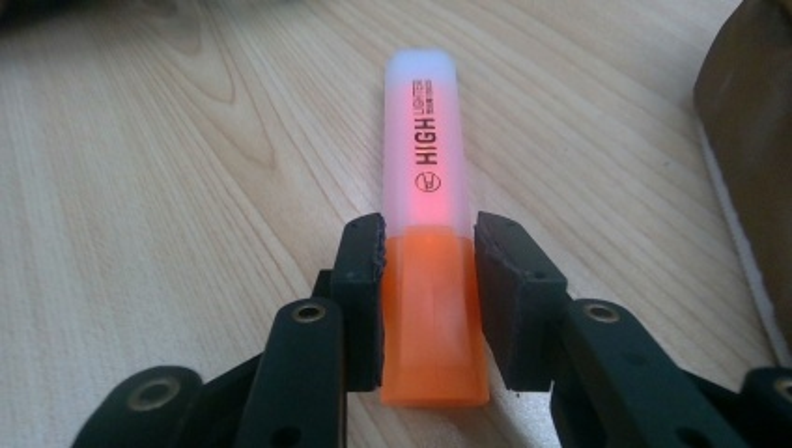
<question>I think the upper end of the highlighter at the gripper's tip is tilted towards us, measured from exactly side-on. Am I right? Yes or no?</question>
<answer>No</answer>
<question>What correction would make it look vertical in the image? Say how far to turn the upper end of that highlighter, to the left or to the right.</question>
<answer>Turn it right by 3 degrees</answer>
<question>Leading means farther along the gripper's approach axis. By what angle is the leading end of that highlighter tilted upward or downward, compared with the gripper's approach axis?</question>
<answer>Up by 42 degrees</answer>
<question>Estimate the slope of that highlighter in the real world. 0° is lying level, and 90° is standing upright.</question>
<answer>1 degree</answer>
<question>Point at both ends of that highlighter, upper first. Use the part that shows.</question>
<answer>[417, 49] and [434, 406]</answer>
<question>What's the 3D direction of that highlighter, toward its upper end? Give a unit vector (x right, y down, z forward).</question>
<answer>x=0.00, y=-0.87, z=0.49</answer>
